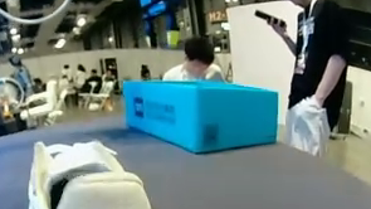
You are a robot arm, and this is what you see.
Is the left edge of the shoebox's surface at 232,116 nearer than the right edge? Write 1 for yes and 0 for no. 1
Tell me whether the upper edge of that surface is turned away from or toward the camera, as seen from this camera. Toward
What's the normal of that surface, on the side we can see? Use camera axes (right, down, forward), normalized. [0.59, 0.11, -0.80]
